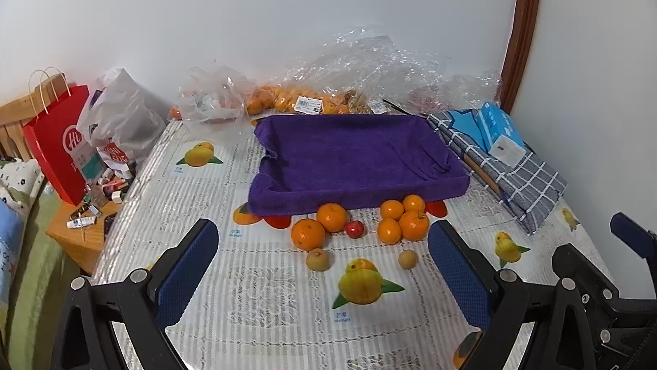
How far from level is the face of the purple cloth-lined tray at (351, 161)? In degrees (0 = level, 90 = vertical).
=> 1°
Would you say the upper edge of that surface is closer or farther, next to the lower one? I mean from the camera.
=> farther
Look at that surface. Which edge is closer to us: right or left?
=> left
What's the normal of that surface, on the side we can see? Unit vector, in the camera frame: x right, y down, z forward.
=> x=0.08, y=-0.70, z=-0.71
